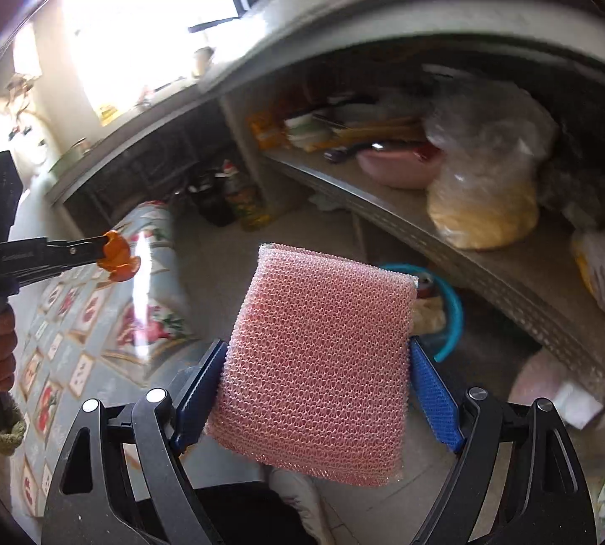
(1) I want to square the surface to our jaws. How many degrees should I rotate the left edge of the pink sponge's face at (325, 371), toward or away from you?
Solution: Turn it away from me by 3 degrees
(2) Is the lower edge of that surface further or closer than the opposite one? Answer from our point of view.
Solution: Closer
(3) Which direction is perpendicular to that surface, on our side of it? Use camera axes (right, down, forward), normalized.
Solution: [0.00, -0.53, -0.85]
